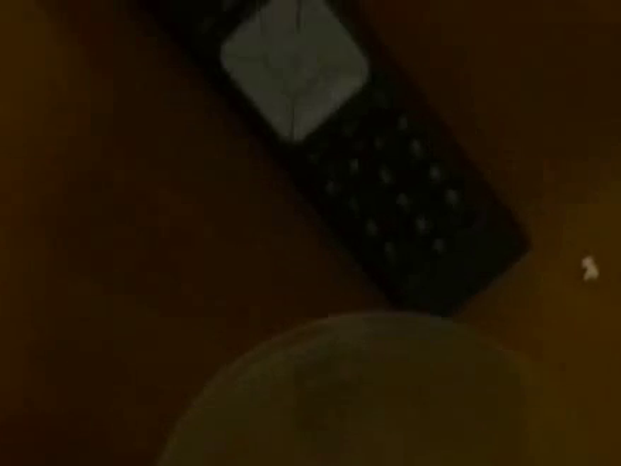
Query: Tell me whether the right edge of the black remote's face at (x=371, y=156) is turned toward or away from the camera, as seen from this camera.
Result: Away.
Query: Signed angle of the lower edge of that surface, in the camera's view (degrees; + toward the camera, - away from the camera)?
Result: -15
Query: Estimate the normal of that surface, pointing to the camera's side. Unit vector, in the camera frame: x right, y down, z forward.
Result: [0.11, 0.32, -0.94]
